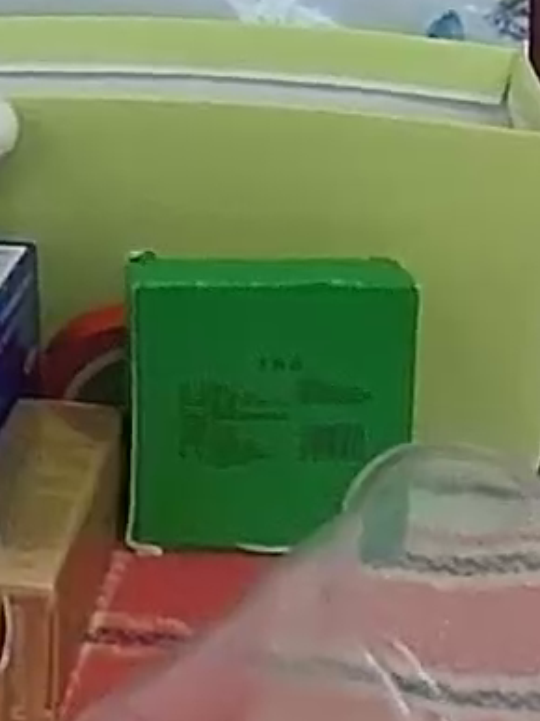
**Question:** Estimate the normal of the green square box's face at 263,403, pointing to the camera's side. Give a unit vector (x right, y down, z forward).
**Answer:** (0.17, 0.31, -0.94)

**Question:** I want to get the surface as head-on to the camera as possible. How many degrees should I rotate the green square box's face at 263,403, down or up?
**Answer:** turn it 20° up

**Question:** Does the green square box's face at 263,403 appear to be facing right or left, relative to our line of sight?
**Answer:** right

